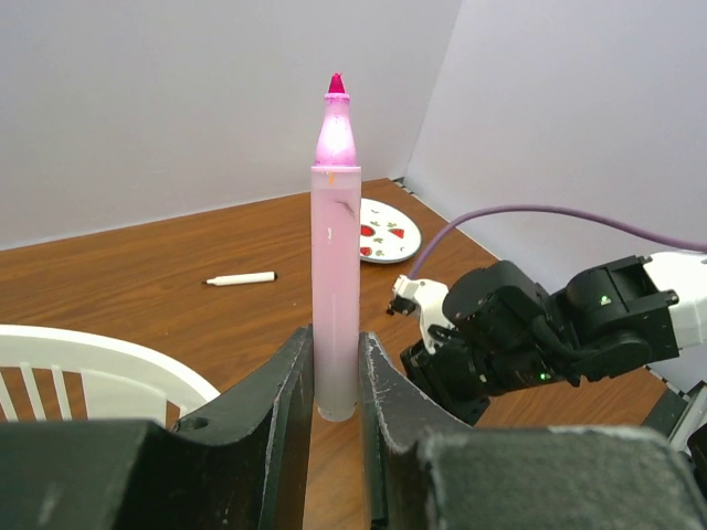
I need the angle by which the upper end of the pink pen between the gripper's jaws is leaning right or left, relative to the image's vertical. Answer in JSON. {"direction": "none", "degrees": 0}
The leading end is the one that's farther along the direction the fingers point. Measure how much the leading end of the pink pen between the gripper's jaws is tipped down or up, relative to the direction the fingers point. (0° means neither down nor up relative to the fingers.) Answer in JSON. {"direction": "up", "degrees": 52}
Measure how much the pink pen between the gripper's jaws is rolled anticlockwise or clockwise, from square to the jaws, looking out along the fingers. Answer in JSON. {"direction": "none", "degrees": 0}
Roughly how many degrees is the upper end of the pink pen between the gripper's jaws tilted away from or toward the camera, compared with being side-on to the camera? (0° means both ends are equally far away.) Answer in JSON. {"direction": "toward", "degrees": 9}
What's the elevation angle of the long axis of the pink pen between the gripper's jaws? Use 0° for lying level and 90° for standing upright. 59 degrees.
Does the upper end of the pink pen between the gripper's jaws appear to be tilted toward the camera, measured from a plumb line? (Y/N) N
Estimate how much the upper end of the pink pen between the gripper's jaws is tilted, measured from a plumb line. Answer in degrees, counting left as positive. 17
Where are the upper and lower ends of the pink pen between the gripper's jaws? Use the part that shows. (335, 73) and (338, 421)
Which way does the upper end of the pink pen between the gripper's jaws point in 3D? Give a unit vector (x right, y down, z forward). [0.00, -0.98, -0.17]
